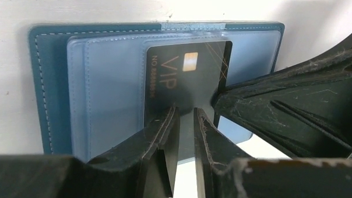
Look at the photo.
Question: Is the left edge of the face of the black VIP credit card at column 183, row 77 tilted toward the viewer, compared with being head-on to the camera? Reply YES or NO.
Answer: YES

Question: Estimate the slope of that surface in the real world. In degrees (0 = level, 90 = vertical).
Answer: 4 degrees.

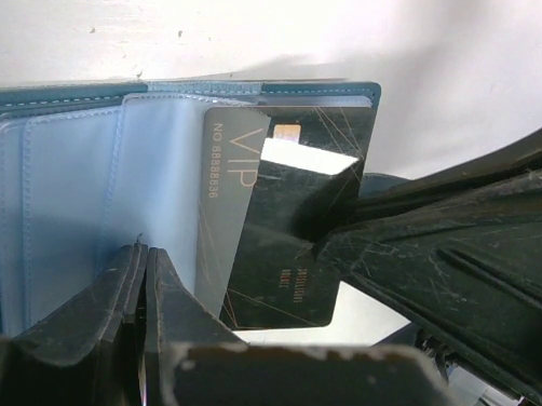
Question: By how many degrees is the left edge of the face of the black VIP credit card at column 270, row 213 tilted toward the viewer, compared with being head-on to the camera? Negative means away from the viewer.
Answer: 17

